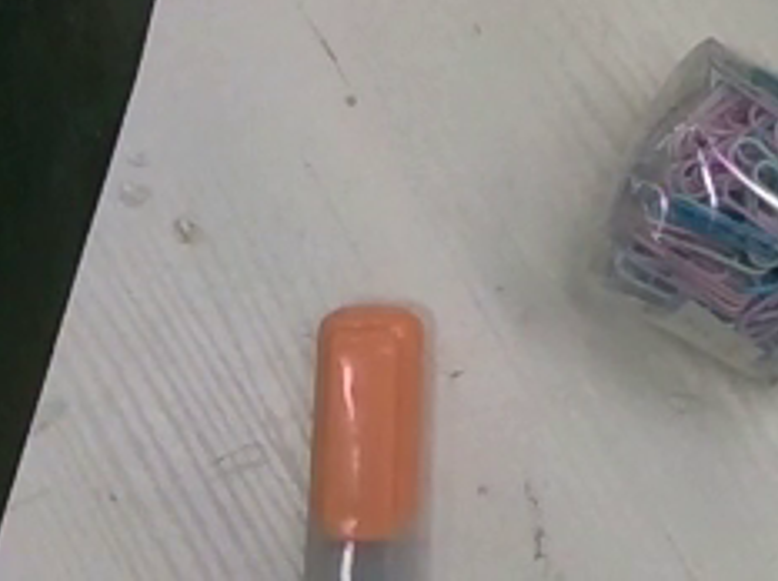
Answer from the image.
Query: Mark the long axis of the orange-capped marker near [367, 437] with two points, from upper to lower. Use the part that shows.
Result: [373, 305] and [361, 580]
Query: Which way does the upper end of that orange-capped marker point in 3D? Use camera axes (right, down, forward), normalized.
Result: (0.02, -1.00, -0.01)
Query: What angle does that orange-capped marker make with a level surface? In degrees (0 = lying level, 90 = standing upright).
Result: 1 degree.
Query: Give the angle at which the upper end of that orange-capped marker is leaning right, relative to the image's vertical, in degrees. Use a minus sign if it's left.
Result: 3
